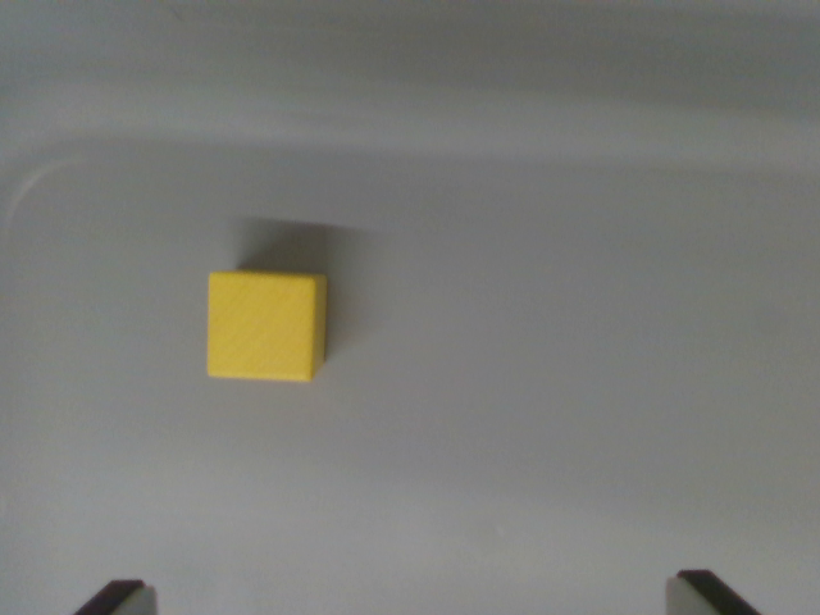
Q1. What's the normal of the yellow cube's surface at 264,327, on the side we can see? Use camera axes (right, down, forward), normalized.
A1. [0.00, 0.04, -1.00]

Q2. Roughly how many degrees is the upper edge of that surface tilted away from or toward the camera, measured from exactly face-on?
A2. 4 degrees toward the camera

